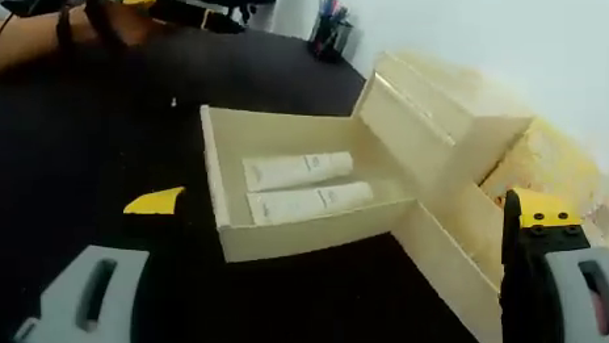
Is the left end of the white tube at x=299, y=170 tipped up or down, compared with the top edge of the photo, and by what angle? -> 7 degrees down
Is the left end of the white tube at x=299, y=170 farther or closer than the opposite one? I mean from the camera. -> closer
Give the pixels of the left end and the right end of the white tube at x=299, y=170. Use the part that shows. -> x=245, y=175 and x=352, y=162
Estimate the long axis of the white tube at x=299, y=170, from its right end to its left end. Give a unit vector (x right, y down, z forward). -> [-0.96, 0.14, -0.25]
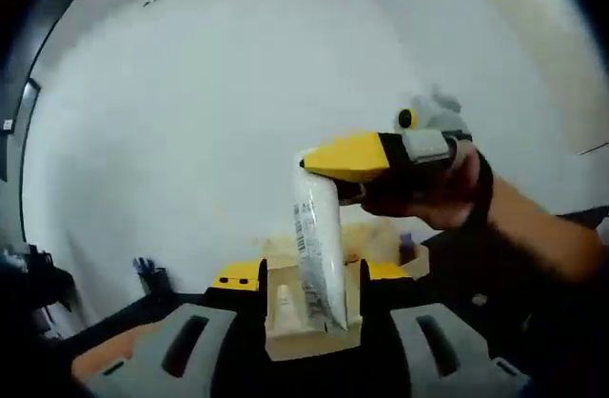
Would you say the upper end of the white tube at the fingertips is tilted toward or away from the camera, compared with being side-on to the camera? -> away
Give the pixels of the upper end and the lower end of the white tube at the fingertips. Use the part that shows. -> x=307, y=152 and x=331, y=332
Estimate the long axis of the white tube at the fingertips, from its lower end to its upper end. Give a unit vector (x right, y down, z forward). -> [-0.10, -0.92, 0.37]
